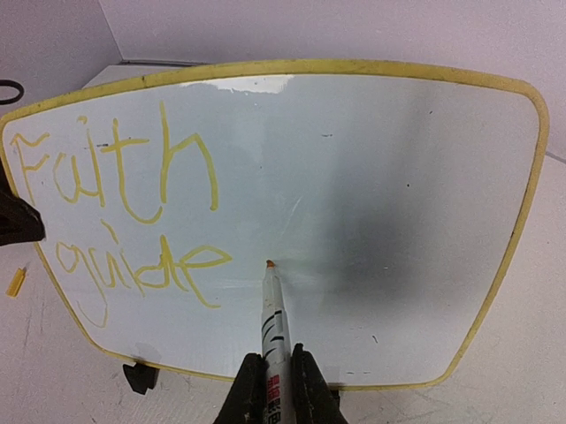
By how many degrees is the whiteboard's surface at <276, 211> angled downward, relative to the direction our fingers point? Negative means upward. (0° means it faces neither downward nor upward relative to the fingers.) 2
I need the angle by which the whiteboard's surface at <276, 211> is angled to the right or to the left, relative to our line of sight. 8° to the left
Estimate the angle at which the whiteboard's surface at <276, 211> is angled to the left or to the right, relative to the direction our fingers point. 7° to the left
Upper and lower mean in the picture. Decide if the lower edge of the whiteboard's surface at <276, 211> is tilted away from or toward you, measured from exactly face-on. Away from me
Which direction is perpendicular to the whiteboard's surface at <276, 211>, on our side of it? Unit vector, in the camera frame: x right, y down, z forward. x=-0.10, y=0.47, z=-0.88
